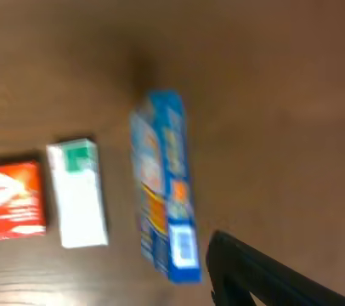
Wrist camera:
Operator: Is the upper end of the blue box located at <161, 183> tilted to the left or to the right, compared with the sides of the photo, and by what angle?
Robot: left by 5°
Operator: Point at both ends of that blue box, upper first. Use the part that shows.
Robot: <153, 91> and <169, 283>
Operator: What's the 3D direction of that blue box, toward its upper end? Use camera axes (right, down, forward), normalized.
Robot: [-0.08, -1.00, 0.06]
